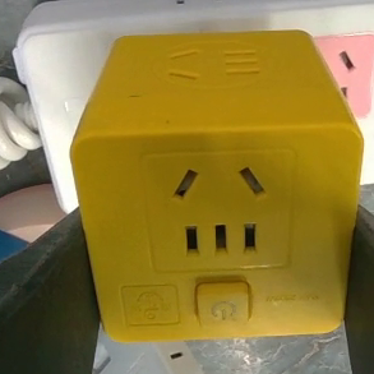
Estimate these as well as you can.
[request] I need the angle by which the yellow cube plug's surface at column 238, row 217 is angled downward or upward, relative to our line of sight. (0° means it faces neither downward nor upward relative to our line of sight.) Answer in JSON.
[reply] {"direction": "down", "degrees": 35}
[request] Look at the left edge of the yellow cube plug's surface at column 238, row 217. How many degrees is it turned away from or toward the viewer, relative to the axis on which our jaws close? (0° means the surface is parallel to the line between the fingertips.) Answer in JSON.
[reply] {"direction": "toward", "degrees": 2}
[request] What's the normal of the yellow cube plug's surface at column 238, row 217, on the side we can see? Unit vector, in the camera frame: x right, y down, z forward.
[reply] x=-0.03, y=0.53, z=-0.85
